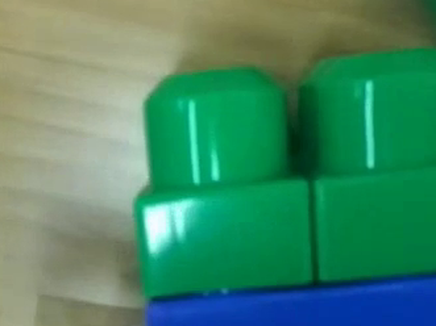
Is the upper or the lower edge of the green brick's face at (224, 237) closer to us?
The upper edge.
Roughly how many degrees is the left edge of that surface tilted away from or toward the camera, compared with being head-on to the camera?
Away from the camera by 1 deg.
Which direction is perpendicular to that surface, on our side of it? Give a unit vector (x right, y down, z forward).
x=-0.03, y=0.11, z=-0.99
